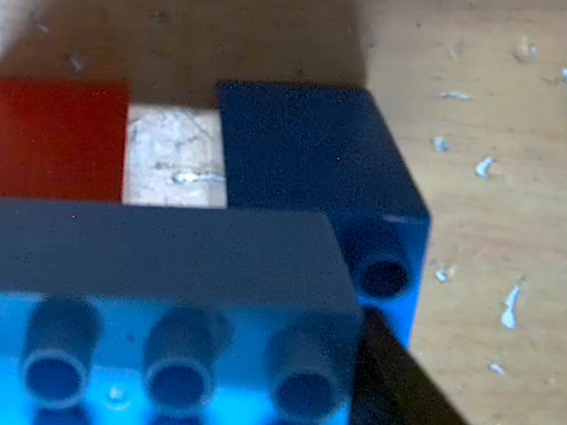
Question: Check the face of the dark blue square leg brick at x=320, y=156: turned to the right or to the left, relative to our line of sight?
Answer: Right.

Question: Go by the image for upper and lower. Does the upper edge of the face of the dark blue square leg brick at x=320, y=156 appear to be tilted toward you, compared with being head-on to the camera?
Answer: No.

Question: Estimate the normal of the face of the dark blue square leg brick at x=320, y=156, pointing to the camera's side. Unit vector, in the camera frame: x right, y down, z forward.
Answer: [0.08, -0.81, -0.58]

